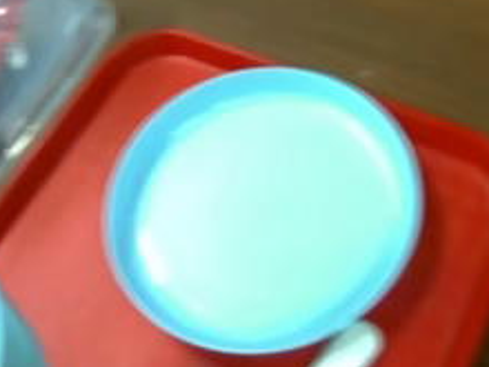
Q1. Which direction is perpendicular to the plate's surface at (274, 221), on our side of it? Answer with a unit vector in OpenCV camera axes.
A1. [-0.19, -0.46, -0.87]

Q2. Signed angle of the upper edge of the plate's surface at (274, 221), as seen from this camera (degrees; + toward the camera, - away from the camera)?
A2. -25

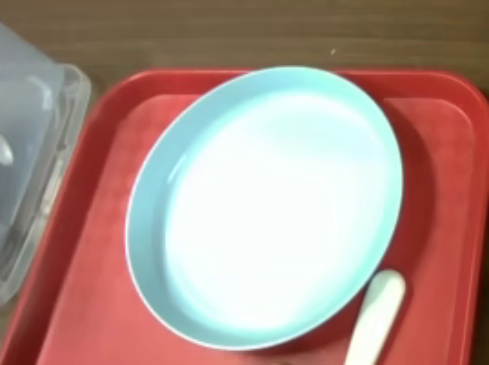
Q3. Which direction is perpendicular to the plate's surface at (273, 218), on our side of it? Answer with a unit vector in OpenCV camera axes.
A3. [-0.52, -0.35, -0.78]

